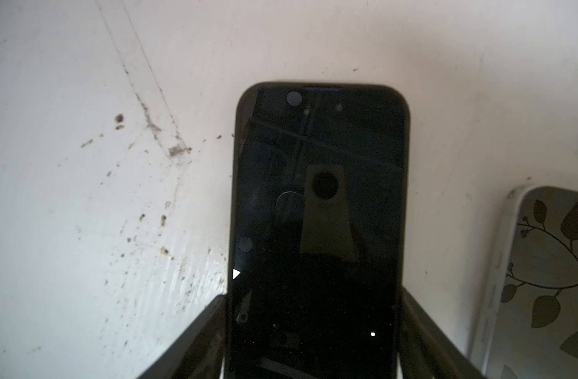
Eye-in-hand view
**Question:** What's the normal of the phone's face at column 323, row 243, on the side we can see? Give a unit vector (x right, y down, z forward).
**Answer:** x=-0.14, y=0.01, z=-0.99

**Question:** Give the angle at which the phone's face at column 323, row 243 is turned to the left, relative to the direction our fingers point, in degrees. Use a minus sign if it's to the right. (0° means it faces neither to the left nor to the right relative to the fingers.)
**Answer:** 3

